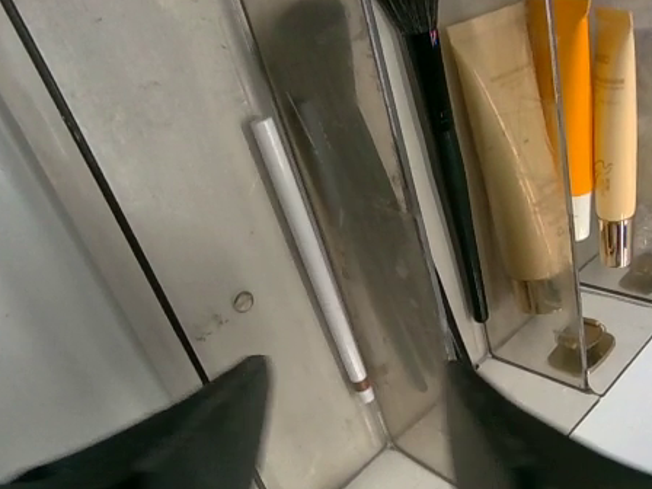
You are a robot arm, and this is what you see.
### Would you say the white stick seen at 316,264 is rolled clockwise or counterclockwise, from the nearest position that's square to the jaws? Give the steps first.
Ends: upper 260,119; lower 369,402
Axis, lower to upper (right, down, forward): [-0.31, -0.86, -0.41]
Fingers: [0.07, -0.70, 0.71]
Result: CCW

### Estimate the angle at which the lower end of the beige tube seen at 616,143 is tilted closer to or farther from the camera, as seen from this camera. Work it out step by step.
Ends: lower 615,267; upper 615,6
Axis, upper to lower (right, down, forward): [0.27, 0.86, 0.43]
Result: 22 degrees farther

